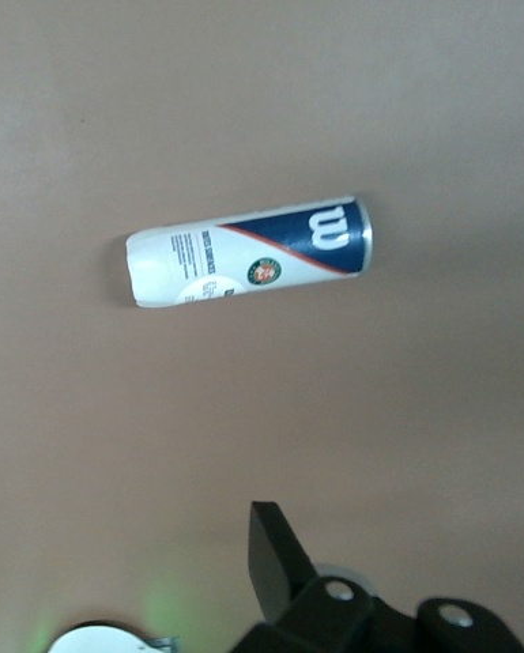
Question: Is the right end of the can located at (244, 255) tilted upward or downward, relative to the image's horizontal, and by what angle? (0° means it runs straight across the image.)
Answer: 9° up

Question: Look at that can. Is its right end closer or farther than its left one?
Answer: farther

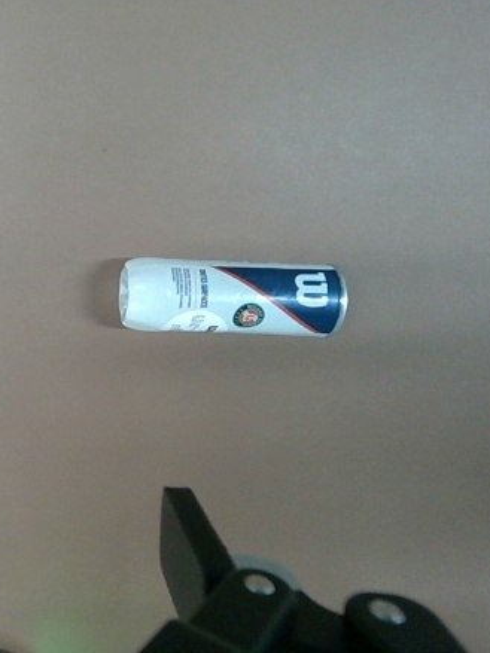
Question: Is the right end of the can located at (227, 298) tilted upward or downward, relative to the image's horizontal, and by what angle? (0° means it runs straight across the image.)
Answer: 1° down

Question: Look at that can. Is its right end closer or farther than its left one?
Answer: farther

